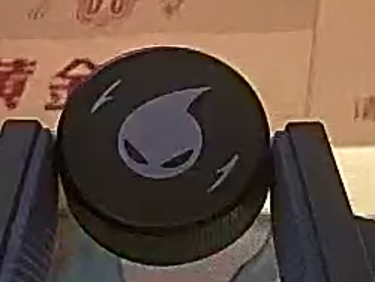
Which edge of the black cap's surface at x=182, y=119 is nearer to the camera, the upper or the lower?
Lower.
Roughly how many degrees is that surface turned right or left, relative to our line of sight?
11° left.
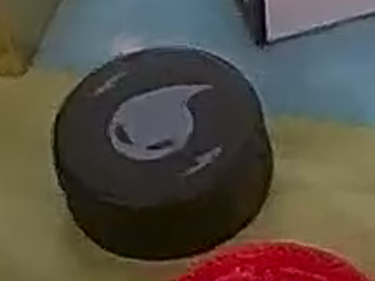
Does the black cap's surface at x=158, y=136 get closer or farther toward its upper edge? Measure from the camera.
Farther.
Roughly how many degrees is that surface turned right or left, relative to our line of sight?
13° left.
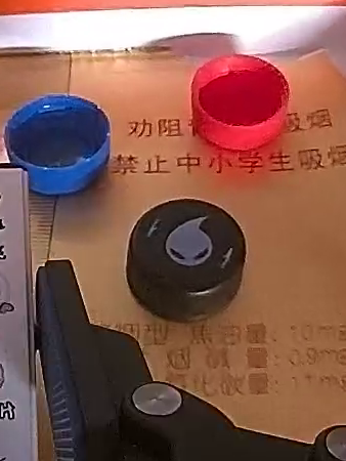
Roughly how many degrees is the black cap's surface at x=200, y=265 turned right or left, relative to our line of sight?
3° right.
